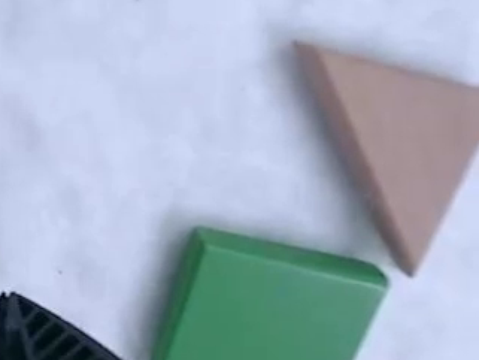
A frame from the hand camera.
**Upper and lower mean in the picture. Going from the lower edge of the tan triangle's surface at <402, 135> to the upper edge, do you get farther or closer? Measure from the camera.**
Closer.

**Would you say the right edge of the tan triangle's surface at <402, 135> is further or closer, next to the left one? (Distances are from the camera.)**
Further.

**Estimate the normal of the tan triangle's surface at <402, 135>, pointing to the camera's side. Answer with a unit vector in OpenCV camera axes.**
(0.24, 0.30, -0.92)

